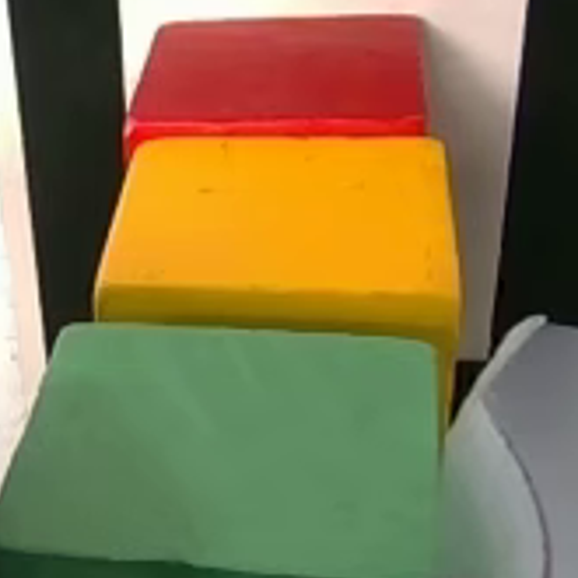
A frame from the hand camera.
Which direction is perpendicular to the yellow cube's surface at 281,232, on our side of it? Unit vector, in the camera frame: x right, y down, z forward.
x=0.02, y=-0.85, z=-0.52
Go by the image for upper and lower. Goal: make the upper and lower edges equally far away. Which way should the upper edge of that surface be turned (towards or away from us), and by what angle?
turn it 61° towards us
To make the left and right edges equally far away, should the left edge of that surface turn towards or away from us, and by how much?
turn it 2° away from us
